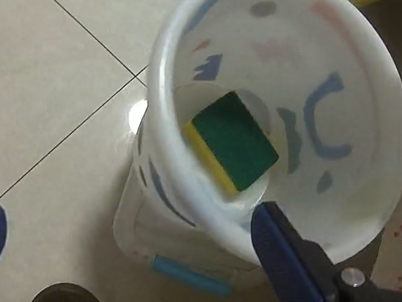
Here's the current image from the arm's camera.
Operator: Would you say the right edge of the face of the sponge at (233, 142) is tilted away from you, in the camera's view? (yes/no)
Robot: yes
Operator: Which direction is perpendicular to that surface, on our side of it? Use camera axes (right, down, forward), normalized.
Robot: x=0.23, y=-0.14, z=-0.96
